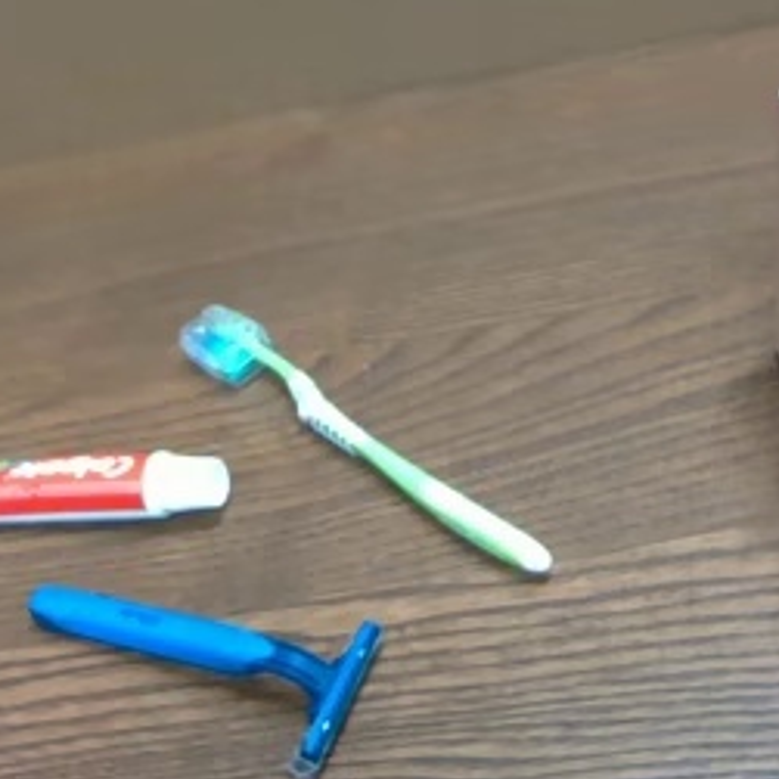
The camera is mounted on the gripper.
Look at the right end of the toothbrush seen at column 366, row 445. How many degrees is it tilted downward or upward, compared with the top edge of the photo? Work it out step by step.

Ends: right column 545, row 578; left column 195, row 315
Result: Down by 37°

